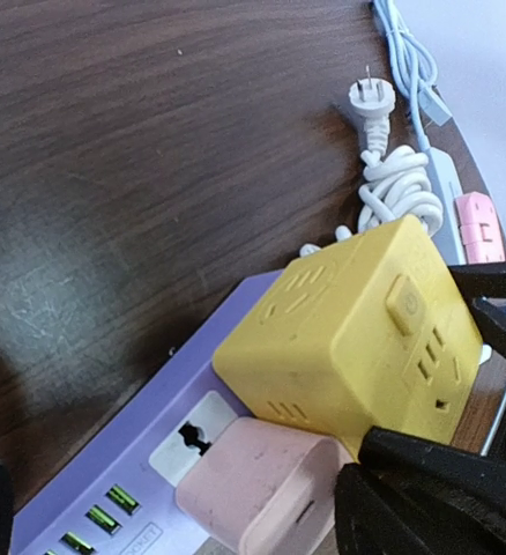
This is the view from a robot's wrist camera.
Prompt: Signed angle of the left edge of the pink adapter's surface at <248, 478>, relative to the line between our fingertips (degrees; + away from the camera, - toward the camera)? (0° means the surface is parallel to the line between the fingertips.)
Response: 42

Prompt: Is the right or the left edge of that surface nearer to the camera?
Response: The right edge

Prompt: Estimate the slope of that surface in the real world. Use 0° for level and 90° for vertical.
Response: 88°

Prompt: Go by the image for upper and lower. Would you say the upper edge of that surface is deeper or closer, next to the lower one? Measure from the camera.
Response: Deeper

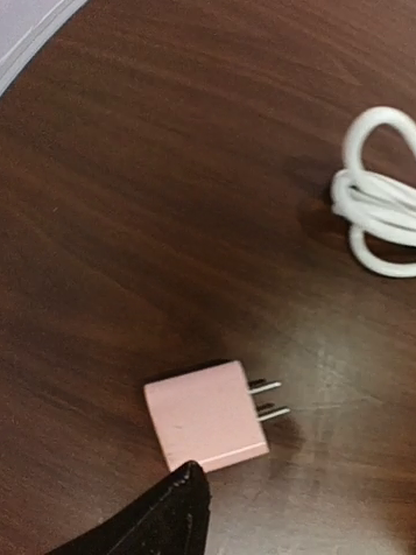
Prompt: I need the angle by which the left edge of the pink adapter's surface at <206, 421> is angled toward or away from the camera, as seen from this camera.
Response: Toward the camera by 2°

